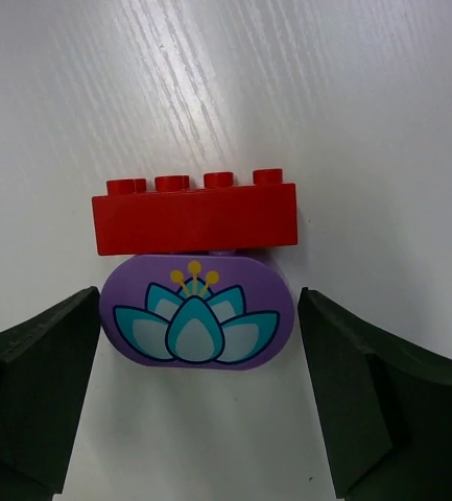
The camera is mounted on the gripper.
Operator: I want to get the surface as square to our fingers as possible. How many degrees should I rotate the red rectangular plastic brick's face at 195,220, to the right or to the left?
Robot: Turn it 6 deg right.
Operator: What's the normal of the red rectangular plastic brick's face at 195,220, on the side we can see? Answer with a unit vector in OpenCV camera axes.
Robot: (-0.06, 0.14, -0.99)
